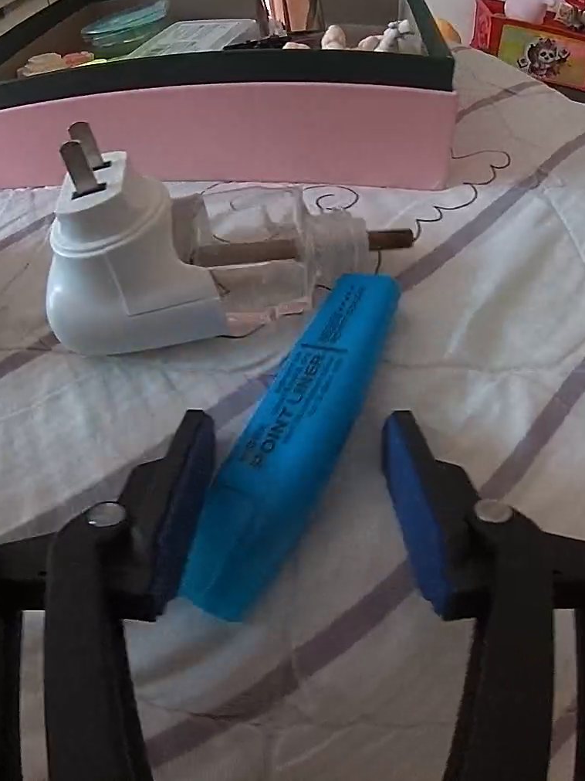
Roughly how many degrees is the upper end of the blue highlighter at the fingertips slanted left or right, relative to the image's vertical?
26 degrees right

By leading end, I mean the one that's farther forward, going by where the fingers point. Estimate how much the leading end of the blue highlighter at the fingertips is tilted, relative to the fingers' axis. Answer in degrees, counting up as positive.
36

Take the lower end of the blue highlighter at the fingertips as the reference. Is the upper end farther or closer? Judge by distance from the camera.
farther

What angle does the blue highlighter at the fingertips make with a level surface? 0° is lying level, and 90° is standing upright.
0 degrees

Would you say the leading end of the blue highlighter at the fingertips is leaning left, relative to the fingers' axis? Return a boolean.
false

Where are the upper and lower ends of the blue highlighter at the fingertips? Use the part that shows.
[374, 270] and [205, 611]

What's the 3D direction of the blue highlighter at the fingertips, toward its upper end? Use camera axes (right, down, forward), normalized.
[0.41, -0.80, 0.44]

